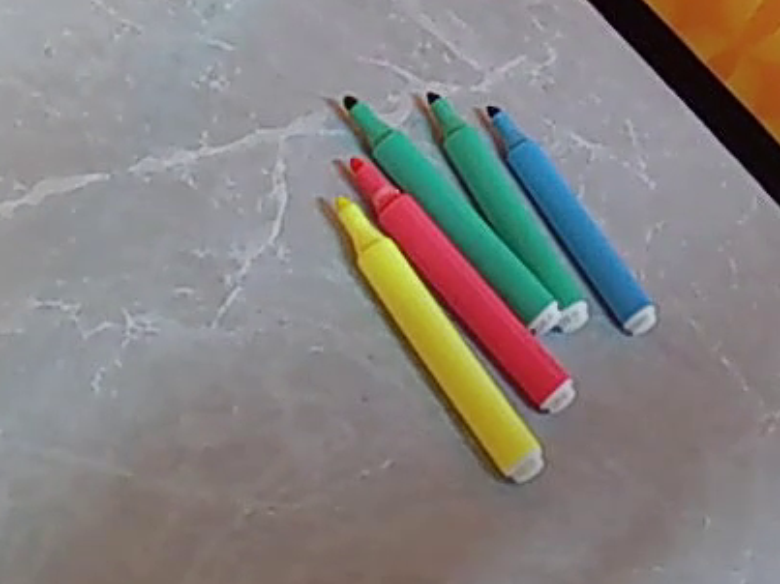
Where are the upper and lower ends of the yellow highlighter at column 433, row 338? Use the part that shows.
column 337, row 199 and column 533, row 477
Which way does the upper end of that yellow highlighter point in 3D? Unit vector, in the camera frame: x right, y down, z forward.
x=-0.55, y=-0.77, z=0.32
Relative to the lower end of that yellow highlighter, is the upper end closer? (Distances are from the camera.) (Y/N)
N
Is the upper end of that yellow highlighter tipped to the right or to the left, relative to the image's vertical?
to the left
